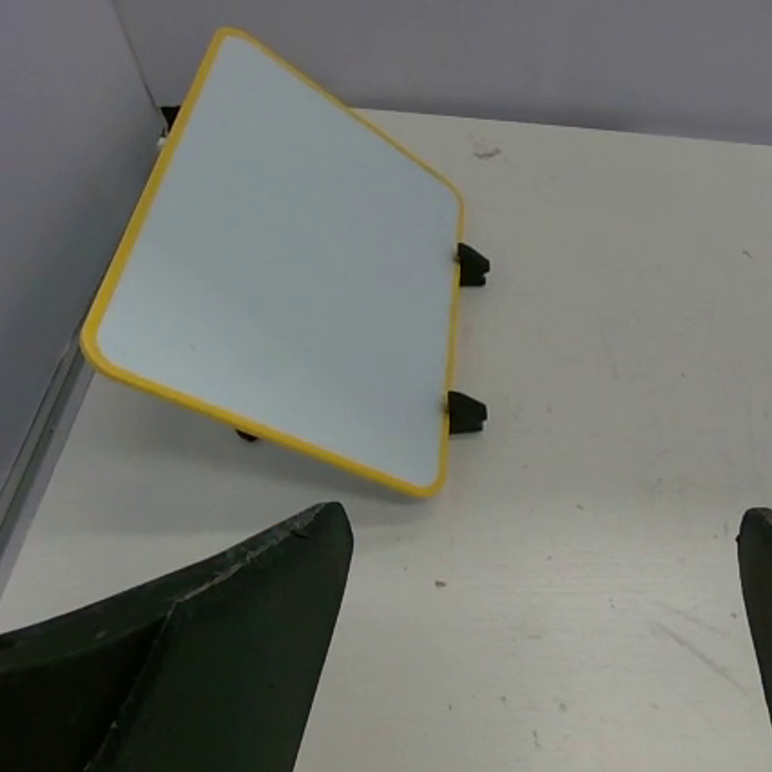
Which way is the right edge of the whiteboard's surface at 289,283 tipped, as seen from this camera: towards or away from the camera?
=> away
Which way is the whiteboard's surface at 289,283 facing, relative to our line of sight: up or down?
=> up
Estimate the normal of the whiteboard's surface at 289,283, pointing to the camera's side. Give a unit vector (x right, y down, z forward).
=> (0.58, -0.44, -0.69)
